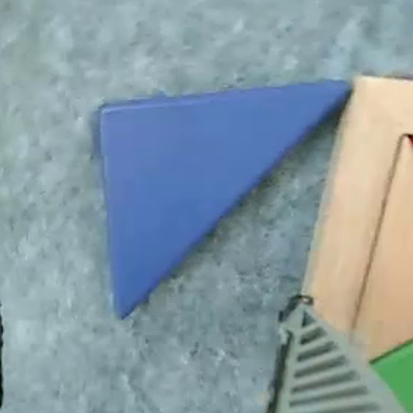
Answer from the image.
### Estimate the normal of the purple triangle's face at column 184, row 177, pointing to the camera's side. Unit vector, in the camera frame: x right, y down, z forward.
x=-0.04, y=0.23, z=-0.97

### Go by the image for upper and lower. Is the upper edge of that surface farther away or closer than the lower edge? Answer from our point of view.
closer

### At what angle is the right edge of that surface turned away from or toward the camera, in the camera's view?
4 deg toward

